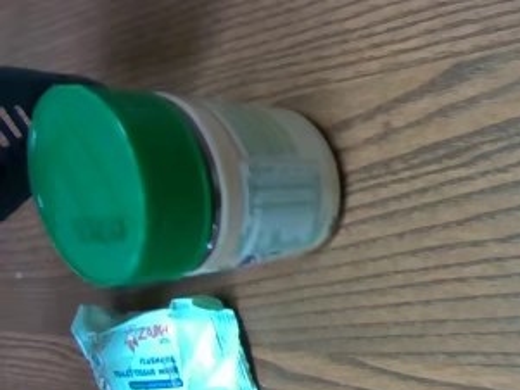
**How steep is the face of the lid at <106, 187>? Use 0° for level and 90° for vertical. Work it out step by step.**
Normal (right, down, forward): x=-0.74, y=0.07, z=-0.67
Up: x=-0.79, y=0.06, z=-0.61
Result: 5°

